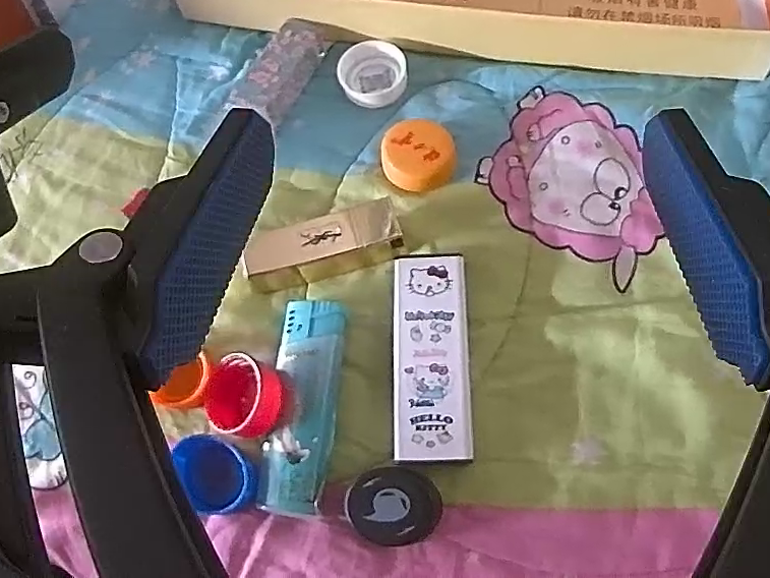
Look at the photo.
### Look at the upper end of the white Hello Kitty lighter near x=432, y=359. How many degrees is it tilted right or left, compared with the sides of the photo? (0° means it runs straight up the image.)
Right by 1 degree.

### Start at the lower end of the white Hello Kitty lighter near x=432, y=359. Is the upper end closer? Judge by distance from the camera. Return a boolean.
False

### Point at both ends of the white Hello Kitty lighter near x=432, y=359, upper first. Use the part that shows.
x=434, y=256 and x=431, y=461

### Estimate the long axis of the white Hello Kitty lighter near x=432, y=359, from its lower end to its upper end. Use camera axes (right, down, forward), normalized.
[0.06, -0.95, 0.30]

